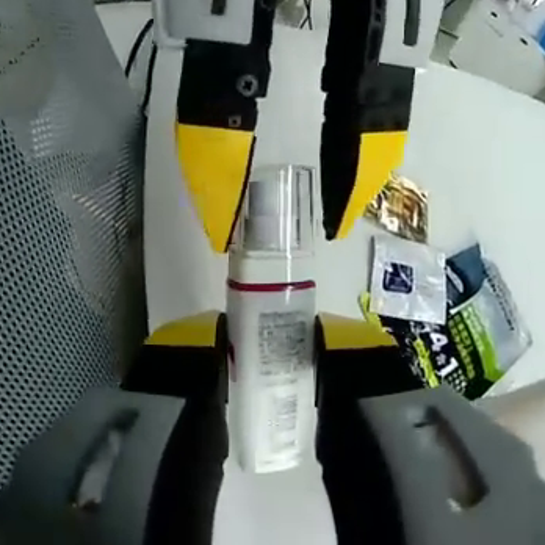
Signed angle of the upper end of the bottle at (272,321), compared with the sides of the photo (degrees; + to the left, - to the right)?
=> 0
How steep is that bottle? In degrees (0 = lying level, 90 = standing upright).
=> 27 deg
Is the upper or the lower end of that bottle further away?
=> the lower end
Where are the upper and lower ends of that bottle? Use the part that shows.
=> (272,166) and (272,472)
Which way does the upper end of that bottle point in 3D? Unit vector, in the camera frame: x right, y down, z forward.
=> (0.00, -1.00, -0.09)
